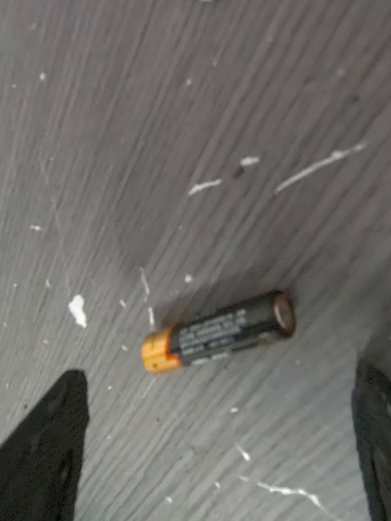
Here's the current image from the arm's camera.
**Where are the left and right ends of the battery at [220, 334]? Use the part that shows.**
[143, 360] and [294, 309]

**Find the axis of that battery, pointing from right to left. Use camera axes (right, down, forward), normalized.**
(-0.74, 0.30, 0.60)

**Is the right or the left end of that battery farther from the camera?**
the left end

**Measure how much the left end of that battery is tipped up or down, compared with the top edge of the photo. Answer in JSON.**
{"direction": "down", "degrees": 19}

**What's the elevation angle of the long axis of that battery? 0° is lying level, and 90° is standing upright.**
3 degrees

